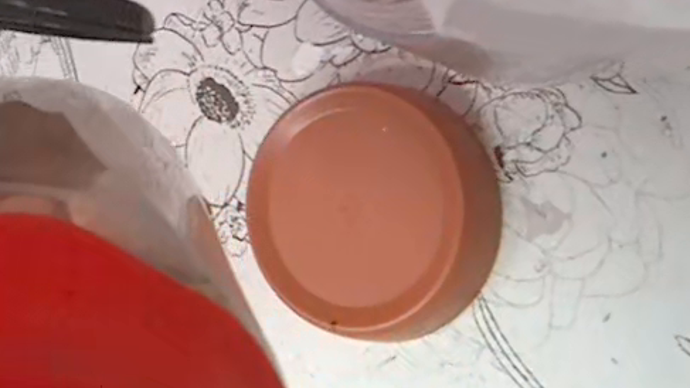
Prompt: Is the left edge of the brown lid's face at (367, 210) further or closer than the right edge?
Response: Further.

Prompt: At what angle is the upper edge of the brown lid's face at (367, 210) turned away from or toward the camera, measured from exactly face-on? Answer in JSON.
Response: {"direction": "away", "degrees": 4}

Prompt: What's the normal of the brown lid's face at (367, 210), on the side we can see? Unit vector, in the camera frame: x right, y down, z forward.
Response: (-0.46, -0.07, -0.88)

